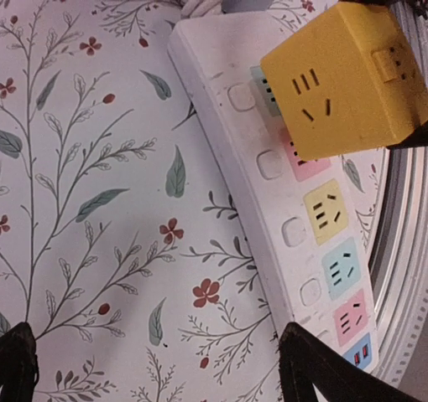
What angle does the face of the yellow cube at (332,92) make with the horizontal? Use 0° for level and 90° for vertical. 86°.
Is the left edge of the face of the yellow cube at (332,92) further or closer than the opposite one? Further.
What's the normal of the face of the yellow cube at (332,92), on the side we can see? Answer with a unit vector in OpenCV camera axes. (-0.82, 0.40, -0.42)
